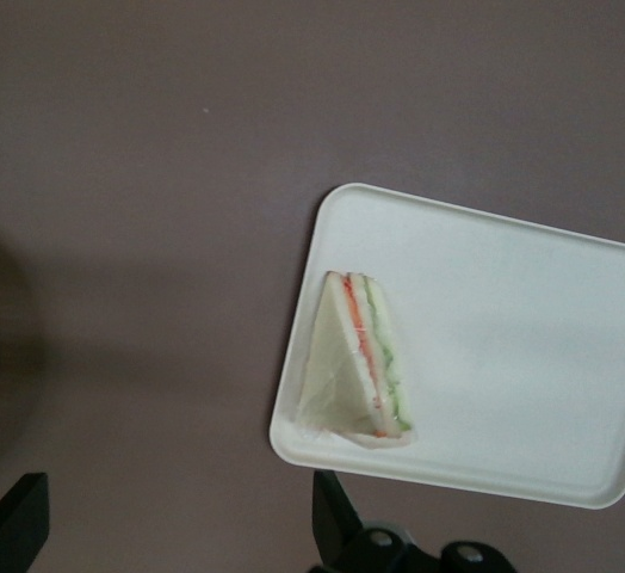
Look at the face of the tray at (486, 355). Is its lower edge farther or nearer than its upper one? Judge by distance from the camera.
farther

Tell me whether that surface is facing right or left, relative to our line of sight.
right

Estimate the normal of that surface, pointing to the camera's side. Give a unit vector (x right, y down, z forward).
x=0.22, y=0.11, z=-0.97

